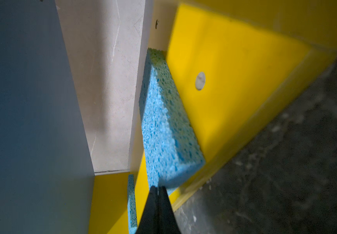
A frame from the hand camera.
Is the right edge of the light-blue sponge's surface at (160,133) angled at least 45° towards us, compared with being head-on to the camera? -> Yes
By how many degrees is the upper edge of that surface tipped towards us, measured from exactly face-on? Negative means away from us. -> 0
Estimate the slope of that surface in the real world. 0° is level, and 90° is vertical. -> 4°
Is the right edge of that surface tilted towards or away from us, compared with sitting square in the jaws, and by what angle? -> Towards by 69°
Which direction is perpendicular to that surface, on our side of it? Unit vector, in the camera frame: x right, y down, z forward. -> [-0.90, -0.04, -0.44]
